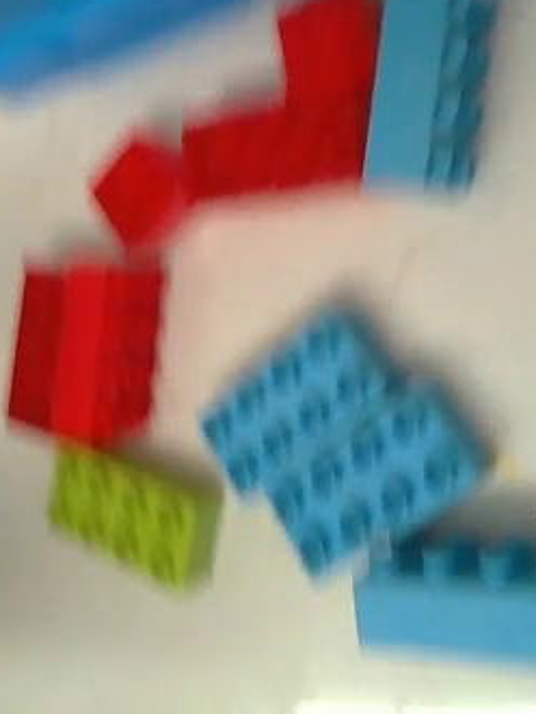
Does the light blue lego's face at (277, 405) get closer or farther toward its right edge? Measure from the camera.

Closer

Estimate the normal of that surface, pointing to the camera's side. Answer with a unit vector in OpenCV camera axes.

x=-0.52, y=0.08, z=-0.85

